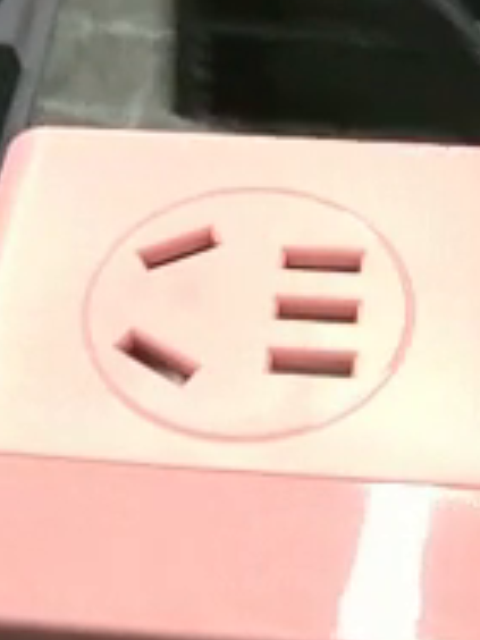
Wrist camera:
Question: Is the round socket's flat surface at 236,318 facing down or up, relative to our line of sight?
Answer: Up.

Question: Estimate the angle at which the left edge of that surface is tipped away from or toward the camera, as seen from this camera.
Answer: 5 deg away.

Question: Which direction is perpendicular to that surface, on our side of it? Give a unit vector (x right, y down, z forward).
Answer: x=-0.07, y=-0.62, z=-0.78

